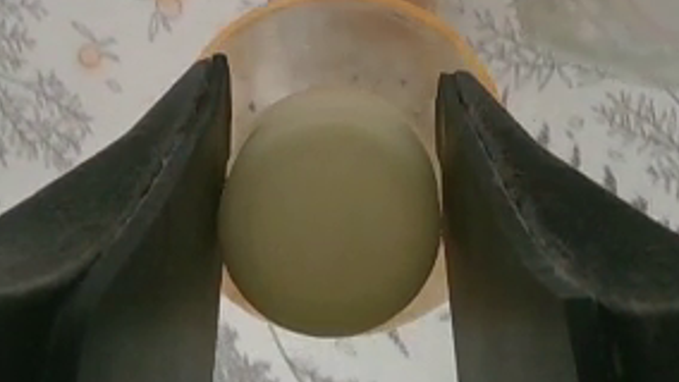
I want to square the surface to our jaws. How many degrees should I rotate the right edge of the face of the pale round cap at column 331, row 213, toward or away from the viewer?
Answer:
Turn it 1 deg away from the viewer
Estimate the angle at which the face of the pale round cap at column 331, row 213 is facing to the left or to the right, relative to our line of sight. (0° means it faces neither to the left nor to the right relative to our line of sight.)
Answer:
2 deg to the left
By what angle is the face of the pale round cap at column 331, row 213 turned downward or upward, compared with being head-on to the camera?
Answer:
6 deg downward
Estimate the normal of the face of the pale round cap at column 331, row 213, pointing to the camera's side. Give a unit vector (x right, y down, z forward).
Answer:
(-0.03, 0.07, -1.00)
